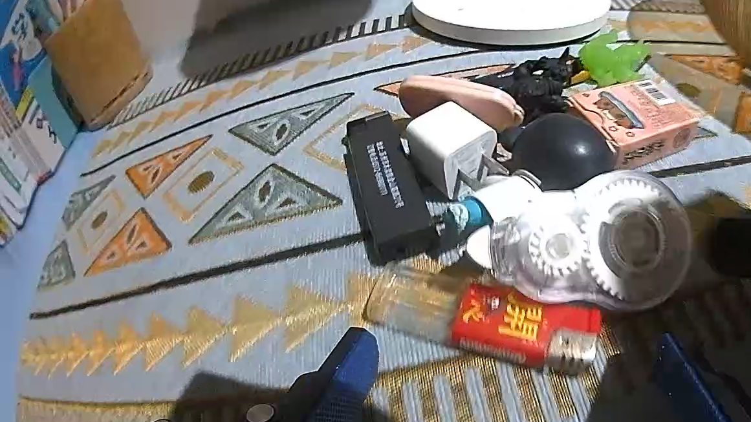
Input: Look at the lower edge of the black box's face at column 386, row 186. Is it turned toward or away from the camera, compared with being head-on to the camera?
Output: Toward the camera
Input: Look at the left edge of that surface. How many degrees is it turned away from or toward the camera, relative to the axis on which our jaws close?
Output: 1° away from the camera
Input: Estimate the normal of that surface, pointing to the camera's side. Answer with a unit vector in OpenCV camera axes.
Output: [-0.27, -0.61, -0.74]
